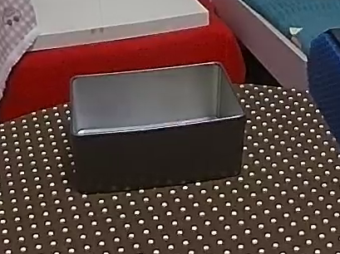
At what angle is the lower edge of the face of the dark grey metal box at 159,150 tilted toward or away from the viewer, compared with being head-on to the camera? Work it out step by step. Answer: Normal (right, down, forward): [0.18, 0.60, -0.78]
Result: 40° away.
